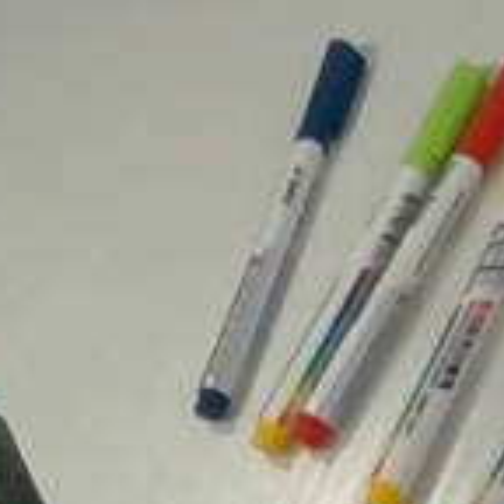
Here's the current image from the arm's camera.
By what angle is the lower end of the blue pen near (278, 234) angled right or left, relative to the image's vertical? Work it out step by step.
Ends: lower (206, 419); upper (352, 45)
Result: 21° left
